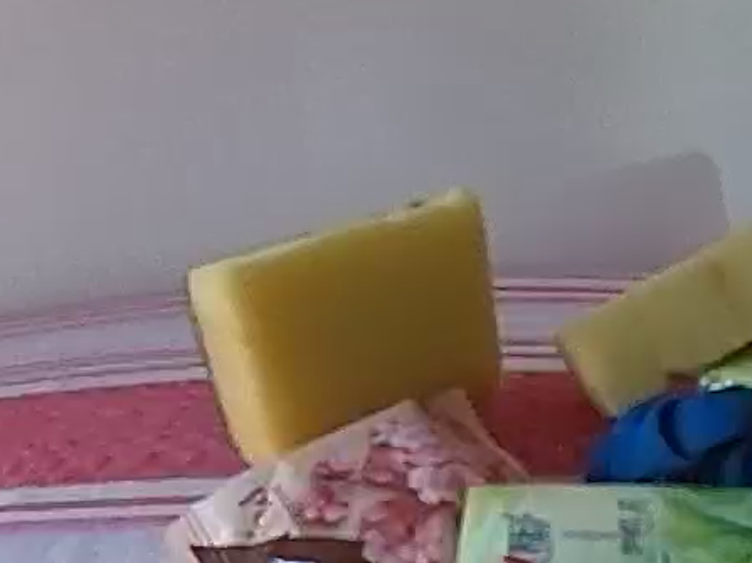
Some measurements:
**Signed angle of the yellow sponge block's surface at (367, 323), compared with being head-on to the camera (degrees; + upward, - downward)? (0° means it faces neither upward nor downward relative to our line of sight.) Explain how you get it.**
Normal (right, down, forward): [0.38, -0.08, -0.92]
Result: 3

